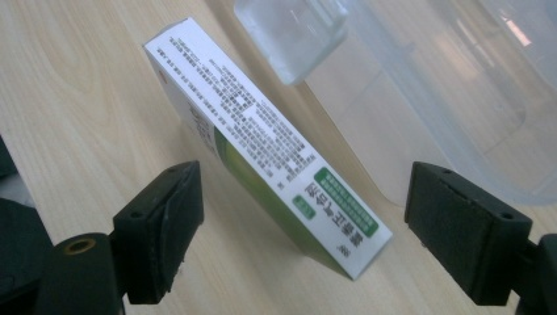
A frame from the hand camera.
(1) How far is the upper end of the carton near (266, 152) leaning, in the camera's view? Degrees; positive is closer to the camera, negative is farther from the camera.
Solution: -5
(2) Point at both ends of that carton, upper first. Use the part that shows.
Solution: (159, 30) and (367, 269)
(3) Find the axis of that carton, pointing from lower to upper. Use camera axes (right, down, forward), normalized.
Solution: (-0.66, -0.75, 0.02)
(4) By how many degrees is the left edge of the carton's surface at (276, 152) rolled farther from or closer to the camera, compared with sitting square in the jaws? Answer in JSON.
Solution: {"direction": "closer", "degrees": 7}
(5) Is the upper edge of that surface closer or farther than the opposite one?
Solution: farther
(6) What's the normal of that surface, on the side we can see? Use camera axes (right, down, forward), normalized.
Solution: (0.14, -0.19, -0.97)
